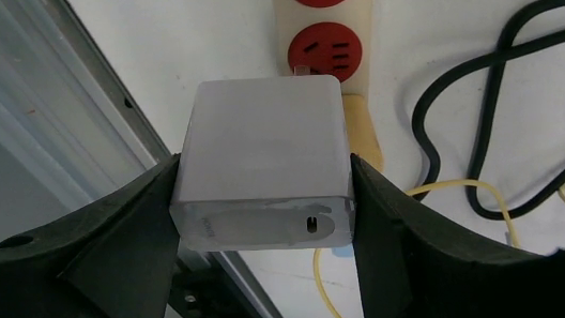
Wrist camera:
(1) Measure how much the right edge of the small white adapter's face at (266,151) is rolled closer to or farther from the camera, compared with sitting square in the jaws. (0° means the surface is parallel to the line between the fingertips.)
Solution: 4 degrees closer.
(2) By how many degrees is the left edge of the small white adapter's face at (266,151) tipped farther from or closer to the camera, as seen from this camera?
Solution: 7 degrees farther.
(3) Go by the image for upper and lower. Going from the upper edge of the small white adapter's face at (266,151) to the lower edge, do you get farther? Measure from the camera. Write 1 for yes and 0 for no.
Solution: 0
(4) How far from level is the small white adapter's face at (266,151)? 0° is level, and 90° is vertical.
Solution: 86 degrees.
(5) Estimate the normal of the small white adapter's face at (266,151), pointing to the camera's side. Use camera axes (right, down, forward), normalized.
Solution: (-0.07, -0.64, -0.77)
